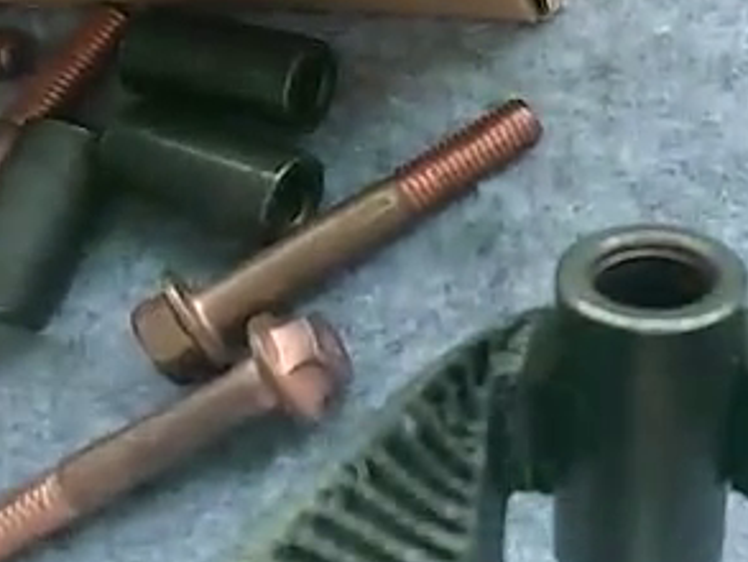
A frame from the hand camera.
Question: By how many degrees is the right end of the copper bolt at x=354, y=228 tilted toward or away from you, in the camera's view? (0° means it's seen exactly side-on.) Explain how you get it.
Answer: Ends: right x=534, y=113; left x=149, y=357
Axis, left to right (right, down, forward): [0.83, -0.56, 0.04]
Result: 3 degrees away from me.

